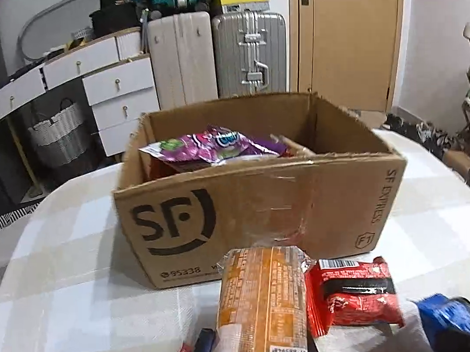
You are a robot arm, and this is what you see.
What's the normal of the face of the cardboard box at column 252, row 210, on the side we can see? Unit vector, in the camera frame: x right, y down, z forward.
[0.11, 0.52, -0.85]
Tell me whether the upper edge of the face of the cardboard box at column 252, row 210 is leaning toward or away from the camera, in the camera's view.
Toward.
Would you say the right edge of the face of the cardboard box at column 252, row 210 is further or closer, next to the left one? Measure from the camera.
Further.
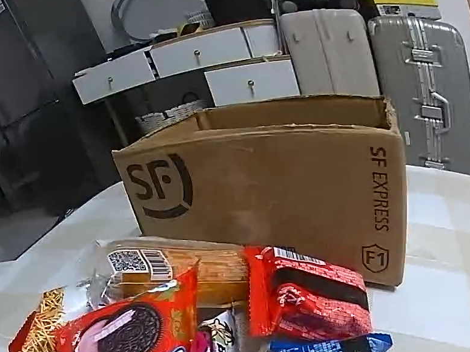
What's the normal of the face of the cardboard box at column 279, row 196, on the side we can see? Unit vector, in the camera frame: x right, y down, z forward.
[-0.39, 0.35, -0.86]
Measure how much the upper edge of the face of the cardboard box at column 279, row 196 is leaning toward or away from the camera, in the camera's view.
23° toward.
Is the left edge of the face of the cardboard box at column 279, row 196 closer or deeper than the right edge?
Deeper.
